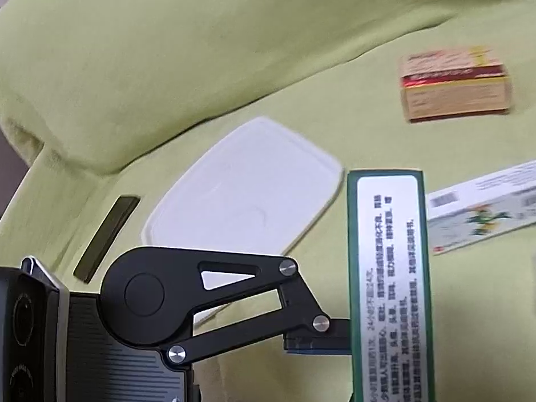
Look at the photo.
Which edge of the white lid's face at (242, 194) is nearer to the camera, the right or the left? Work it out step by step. Normal (right, down, forward): x=-0.56, y=-0.60, z=-0.57
Result: the right edge
